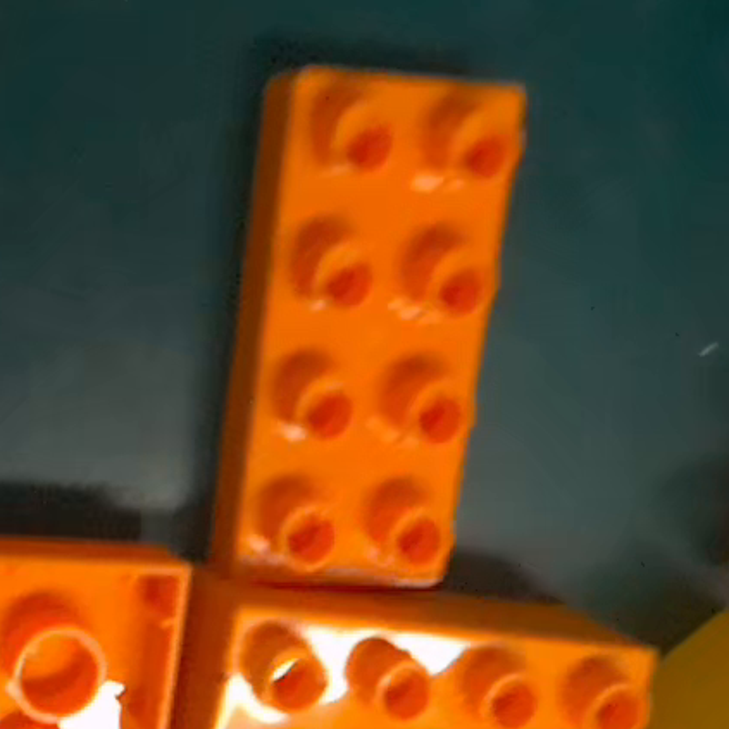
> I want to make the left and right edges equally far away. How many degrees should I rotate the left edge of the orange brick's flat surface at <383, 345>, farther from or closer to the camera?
turn it farther from the camera by 29 degrees
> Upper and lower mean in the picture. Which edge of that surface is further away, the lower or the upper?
the lower edge
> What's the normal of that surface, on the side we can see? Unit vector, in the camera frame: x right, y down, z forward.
(0.46, 0.17, -0.87)
